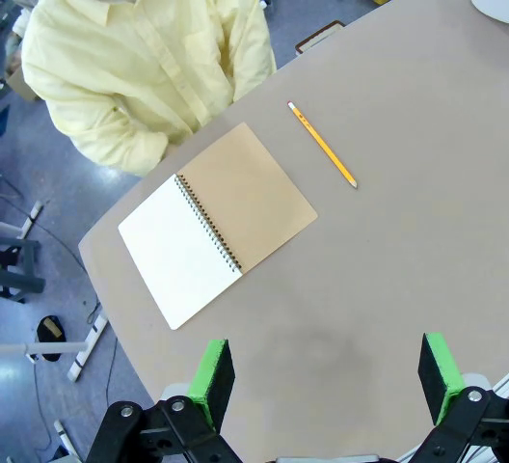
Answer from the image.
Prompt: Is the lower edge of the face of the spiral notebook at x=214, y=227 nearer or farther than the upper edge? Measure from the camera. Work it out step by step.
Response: Normal (right, down, forward): (-0.30, -0.20, -0.93)
Result: Nearer

